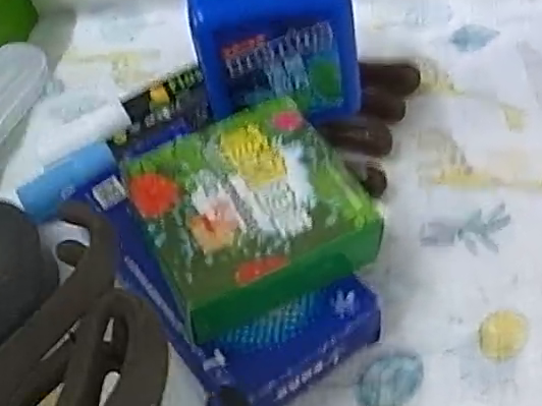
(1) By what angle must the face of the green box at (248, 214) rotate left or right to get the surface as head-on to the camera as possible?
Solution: Turn it 10 degrees right
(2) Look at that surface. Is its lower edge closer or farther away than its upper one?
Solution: Closer
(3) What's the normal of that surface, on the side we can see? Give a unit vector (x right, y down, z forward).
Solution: x=-0.10, y=-0.63, z=-0.77
